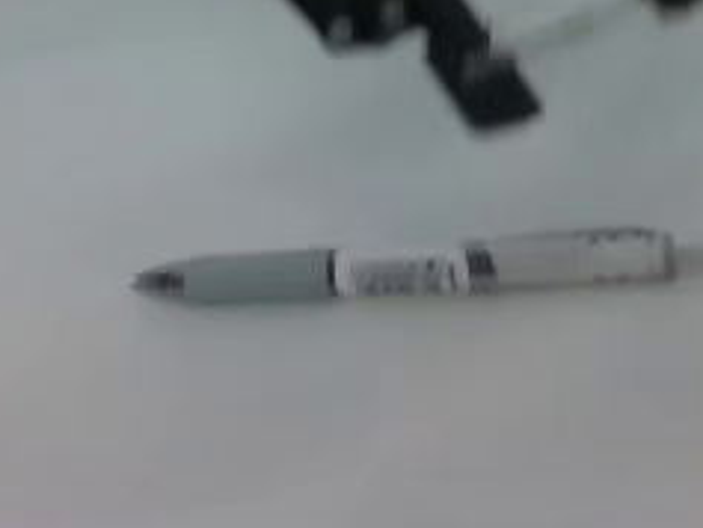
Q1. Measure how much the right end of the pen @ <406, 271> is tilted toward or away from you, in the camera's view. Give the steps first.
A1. Ends: right <675, 255>; left <134, 288>
Axis, left to right (right, down, forward): (0.97, -0.05, -0.25)
Result: Toward me by 13 degrees.

